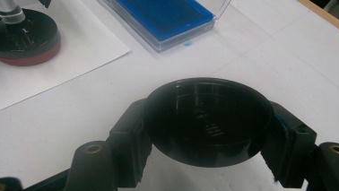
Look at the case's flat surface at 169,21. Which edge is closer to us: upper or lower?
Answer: Lower.
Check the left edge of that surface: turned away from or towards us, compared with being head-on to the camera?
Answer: Towards.
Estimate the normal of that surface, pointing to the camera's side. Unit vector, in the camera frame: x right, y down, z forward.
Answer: x=0.15, y=-0.57, z=-0.81
